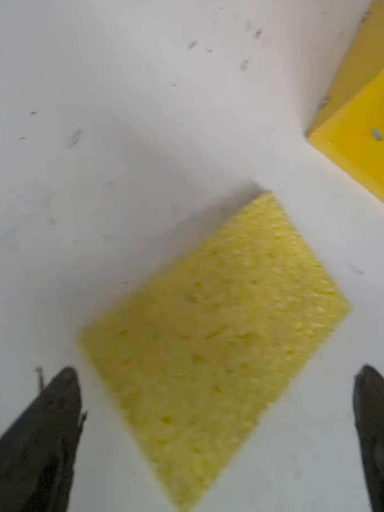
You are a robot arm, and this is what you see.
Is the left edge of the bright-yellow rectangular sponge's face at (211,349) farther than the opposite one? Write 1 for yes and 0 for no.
0

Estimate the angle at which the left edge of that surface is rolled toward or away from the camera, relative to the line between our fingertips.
22° toward

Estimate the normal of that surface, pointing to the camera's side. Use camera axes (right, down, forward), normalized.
(0.33, -0.23, -0.91)

